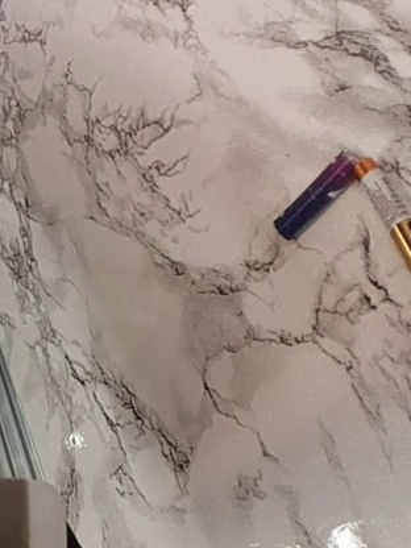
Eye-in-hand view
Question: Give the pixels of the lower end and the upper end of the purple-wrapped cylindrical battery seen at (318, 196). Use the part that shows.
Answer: (281, 234) and (354, 157)

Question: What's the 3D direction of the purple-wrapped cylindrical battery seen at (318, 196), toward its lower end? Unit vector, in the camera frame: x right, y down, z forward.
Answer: [-0.65, 0.61, 0.45]

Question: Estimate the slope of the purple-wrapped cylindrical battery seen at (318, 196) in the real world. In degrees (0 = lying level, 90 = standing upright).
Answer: 2 deg

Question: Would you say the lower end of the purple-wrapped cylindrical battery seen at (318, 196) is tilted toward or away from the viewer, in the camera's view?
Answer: Away from the viewer

